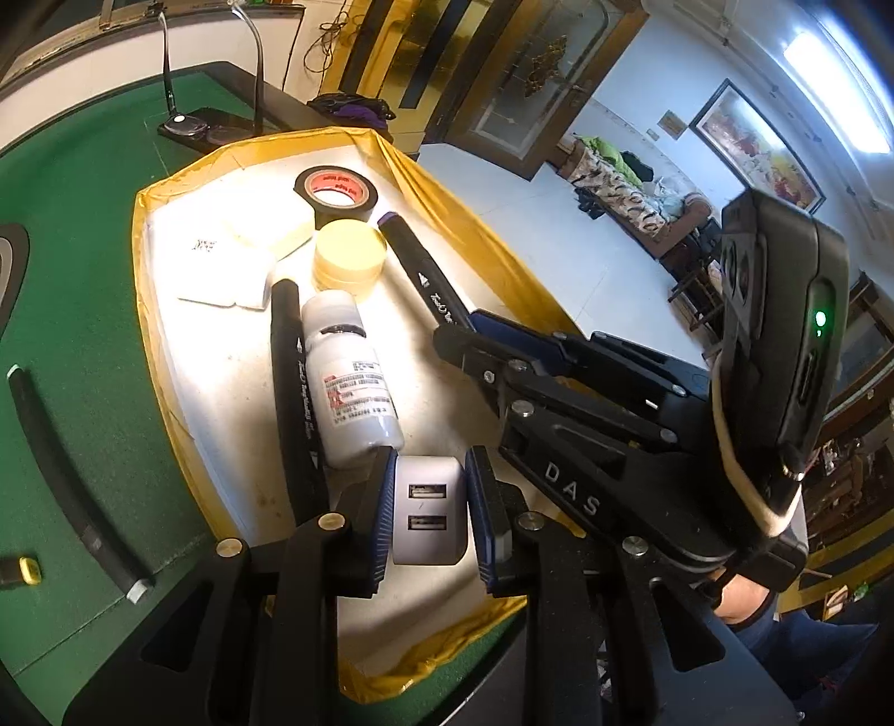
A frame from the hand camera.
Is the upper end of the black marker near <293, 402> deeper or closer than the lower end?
deeper
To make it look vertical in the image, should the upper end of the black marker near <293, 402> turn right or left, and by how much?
turn it right by 7 deg
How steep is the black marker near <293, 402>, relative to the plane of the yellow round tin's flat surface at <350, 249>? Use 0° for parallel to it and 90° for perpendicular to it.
3 deg
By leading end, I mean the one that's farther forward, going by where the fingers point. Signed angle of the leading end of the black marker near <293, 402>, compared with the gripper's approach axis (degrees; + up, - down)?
52
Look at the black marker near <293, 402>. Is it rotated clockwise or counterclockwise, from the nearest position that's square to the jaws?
counterclockwise
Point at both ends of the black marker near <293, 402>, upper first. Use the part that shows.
<283, 279> and <315, 523>
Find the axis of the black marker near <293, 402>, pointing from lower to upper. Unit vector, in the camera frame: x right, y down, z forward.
(-0.28, -0.88, 0.38)
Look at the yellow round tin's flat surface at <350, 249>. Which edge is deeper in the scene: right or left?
the right edge
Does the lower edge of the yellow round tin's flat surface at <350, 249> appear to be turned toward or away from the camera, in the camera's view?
toward the camera
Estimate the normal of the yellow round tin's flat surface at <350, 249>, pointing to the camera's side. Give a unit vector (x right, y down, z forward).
(0.41, -0.42, -0.81)
